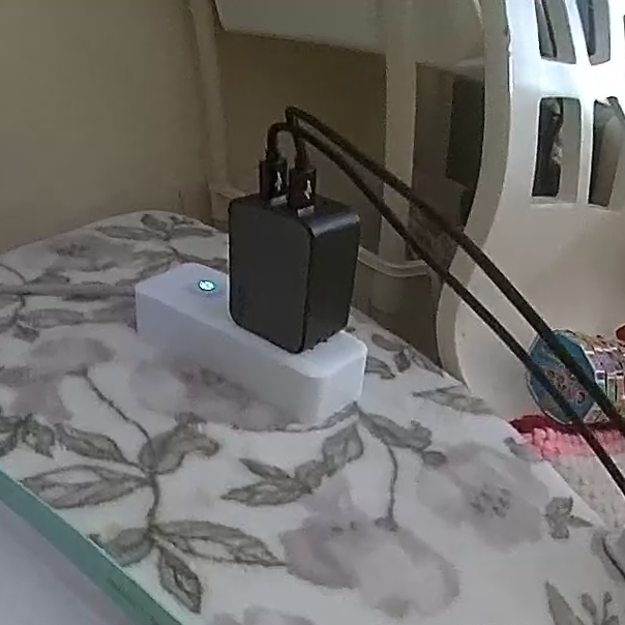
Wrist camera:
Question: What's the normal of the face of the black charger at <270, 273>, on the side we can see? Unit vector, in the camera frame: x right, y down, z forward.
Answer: x=-0.52, y=0.36, z=-0.77

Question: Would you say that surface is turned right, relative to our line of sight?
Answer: no

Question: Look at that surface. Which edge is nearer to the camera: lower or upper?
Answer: the upper edge

